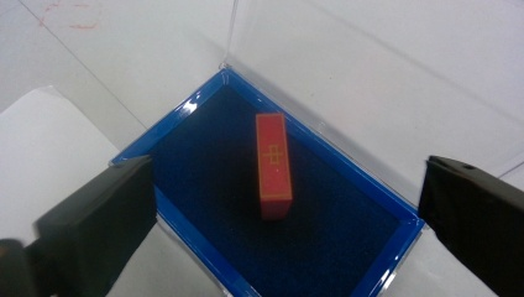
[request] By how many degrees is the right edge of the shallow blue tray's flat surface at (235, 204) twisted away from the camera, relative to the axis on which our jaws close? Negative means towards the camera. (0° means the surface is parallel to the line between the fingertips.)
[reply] -1
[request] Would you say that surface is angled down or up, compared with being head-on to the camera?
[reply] Up.
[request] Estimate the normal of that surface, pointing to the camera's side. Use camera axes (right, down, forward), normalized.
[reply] x=0.00, y=-0.41, z=-0.91
